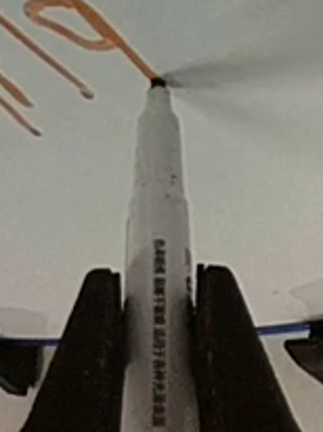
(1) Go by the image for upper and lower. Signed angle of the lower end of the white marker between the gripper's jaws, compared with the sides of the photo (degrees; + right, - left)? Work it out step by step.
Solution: Ends: lower (x=161, y=431); upper (x=158, y=82)
Result: 0
